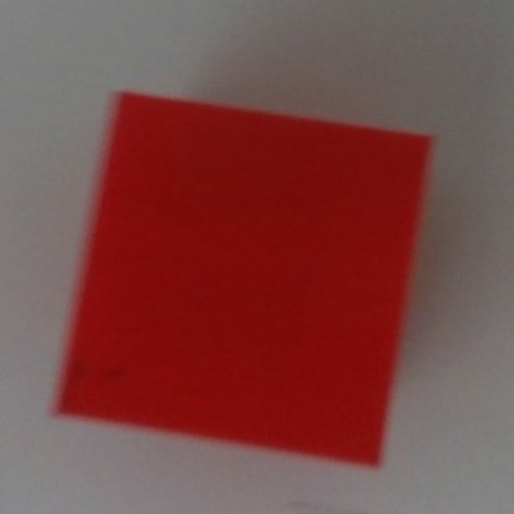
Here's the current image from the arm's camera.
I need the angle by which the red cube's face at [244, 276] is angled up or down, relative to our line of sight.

0°

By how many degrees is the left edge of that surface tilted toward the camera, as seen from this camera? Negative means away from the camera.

-3

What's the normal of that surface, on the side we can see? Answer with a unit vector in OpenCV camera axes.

x=-0.03, y=-0.02, z=-1.00

